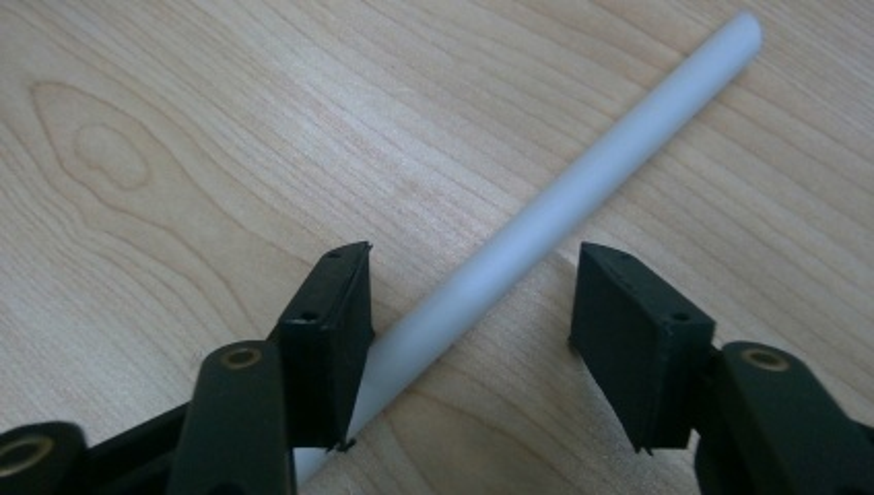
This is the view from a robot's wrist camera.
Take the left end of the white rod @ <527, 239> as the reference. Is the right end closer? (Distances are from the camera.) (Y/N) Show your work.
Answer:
Ends: right <762, 23>; left <332, 418>
Axis, left to right (right, down, forward): x=0.74, y=-0.67, z=0.09
Result: N
